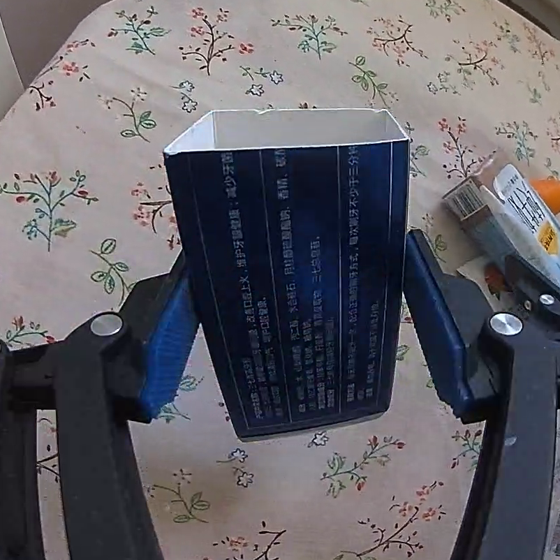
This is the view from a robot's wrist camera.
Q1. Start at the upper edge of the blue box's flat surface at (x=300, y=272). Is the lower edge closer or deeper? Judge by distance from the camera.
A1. Deeper

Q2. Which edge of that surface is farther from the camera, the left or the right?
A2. The right edge

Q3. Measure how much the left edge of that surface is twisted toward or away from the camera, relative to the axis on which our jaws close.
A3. Toward the camera by 10°

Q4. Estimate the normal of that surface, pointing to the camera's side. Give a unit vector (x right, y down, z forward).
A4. [0.13, 0.53, -0.84]

